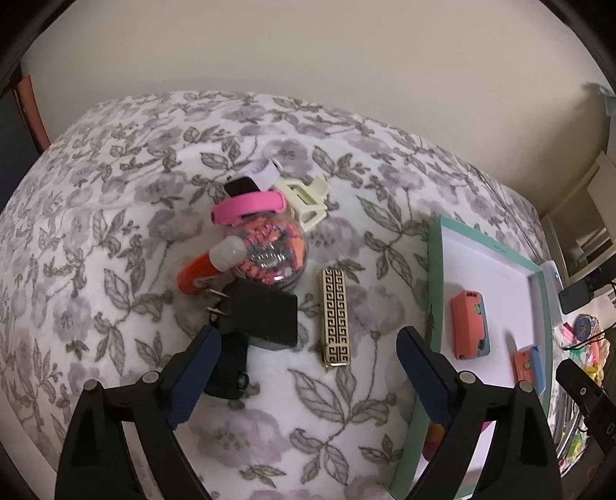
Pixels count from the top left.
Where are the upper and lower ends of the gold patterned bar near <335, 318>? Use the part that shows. <331, 268> and <337, 367>
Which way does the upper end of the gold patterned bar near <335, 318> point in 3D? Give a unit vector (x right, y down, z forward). x=-0.02, y=-0.86, z=0.50
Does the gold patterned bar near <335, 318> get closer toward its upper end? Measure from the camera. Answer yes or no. No
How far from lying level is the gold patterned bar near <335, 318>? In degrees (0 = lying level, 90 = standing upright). 1 degree
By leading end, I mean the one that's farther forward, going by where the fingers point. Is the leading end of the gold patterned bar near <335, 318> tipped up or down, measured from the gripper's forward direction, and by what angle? 48 degrees up
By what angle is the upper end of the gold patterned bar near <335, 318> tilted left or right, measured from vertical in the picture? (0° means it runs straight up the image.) 3 degrees left
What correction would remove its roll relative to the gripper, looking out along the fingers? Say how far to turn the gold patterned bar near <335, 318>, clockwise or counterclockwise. Turn it 2 degrees clockwise
